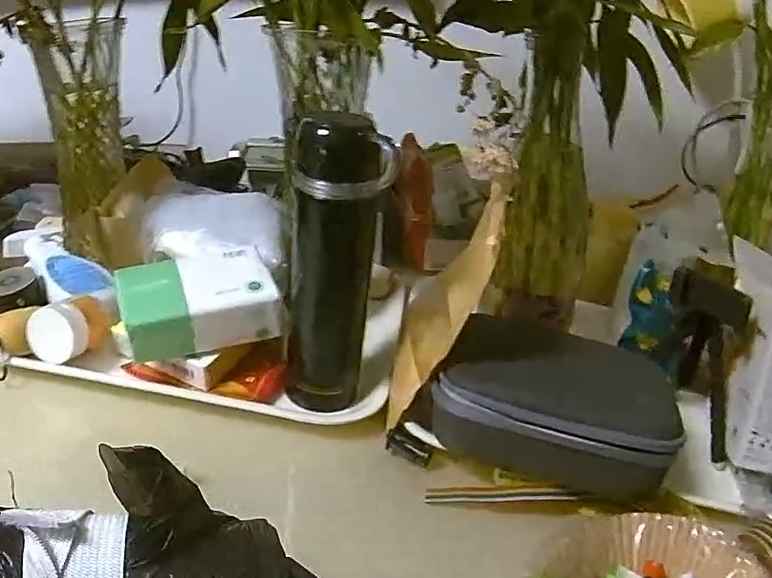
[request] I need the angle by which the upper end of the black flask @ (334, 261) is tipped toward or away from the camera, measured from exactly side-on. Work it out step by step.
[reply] Ends: upper (346, 112); lower (313, 410)
Axis, lower to upper (right, down, forward): [0.16, -0.88, -0.45]
Result: 27° toward
